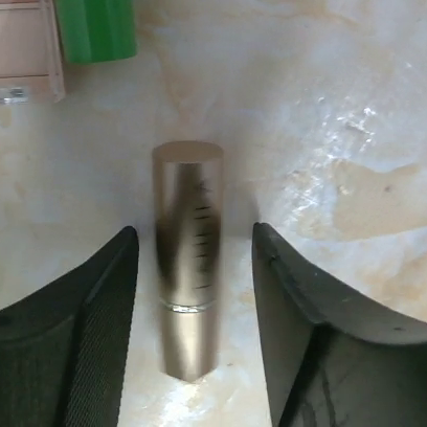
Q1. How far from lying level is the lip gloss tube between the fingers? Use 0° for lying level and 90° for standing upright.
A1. 2°.

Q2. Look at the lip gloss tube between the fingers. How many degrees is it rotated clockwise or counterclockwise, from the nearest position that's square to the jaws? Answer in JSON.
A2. {"direction": "none", "degrees": 0}

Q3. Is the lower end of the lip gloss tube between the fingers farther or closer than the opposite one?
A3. Farther.

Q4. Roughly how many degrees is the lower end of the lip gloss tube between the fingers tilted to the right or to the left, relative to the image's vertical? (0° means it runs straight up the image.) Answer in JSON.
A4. {"direction": "right", "degrees": 1}

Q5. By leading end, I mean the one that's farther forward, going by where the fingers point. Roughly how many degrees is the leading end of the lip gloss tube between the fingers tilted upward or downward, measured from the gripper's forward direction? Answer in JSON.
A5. {"direction": "up", "degrees": 64}

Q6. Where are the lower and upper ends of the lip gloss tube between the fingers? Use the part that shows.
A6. 190,381 and 187,141

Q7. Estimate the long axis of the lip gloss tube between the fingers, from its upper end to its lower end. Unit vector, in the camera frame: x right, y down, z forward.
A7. (-0.01, 0.88, 0.47)

